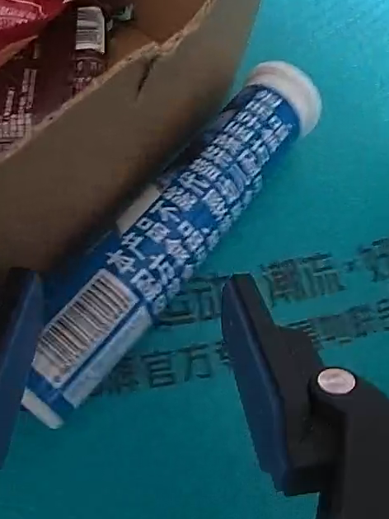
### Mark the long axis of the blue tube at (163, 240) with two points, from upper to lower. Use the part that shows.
(298, 69) and (20, 403)

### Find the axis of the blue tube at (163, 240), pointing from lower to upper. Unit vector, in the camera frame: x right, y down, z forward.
[0.55, -0.72, 0.43]

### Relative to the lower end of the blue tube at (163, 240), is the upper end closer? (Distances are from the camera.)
no

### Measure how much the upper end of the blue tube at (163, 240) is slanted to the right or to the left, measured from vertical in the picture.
40° to the right

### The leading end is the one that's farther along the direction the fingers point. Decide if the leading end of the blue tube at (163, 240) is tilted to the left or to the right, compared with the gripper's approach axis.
to the right

